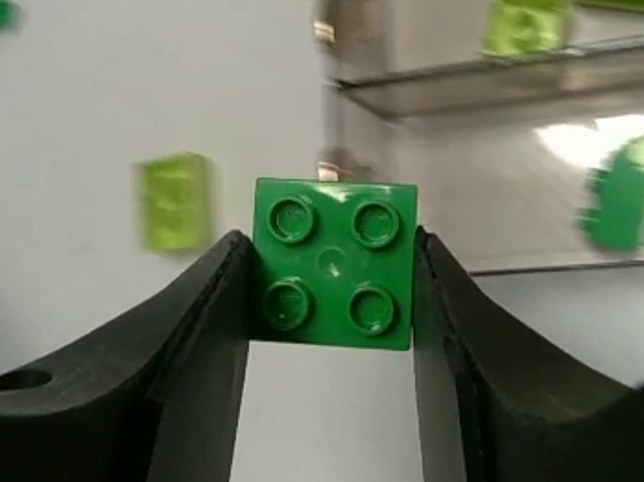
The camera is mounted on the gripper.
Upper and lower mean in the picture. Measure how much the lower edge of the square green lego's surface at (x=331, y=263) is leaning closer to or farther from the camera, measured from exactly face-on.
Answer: 6 deg farther from the camera
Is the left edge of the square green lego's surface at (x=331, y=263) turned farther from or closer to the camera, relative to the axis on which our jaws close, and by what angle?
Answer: 6 deg farther from the camera
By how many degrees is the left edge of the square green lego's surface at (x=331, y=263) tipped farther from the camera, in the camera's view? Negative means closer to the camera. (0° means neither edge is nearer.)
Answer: 9
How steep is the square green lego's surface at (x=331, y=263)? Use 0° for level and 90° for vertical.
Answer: 17 deg
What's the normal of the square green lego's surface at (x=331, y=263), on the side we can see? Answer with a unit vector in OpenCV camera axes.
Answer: [-0.17, 0.08, -0.98]
